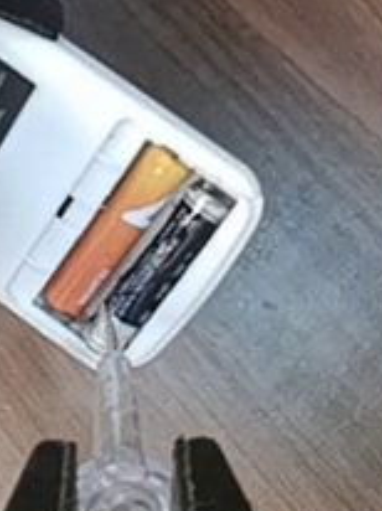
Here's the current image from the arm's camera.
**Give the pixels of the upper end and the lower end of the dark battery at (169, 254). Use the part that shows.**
(217, 187) and (119, 320)

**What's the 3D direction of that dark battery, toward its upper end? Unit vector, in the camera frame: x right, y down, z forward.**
x=0.56, y=-0.77, z=-0.30

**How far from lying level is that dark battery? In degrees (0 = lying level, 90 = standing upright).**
22 degrees.

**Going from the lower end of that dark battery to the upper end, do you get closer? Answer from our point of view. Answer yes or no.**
Yes.

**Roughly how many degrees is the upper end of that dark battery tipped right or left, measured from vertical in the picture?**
36 degrees right.

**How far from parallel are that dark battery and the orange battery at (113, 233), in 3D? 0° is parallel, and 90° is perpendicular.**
2 degrees.

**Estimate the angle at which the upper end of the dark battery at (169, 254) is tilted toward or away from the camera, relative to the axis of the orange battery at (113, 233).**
2 degrees away from the camera.

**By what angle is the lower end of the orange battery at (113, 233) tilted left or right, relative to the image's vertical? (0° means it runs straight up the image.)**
35 degrees left.

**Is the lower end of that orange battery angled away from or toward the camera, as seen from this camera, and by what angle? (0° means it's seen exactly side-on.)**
21 degrees away from the camera.

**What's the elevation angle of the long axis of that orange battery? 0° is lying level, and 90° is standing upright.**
24 degrees.

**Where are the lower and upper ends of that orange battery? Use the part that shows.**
(56, 313) and (170, 152)

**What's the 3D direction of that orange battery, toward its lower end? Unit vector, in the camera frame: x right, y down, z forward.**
x=-0.56, y=0.76, z=0.33

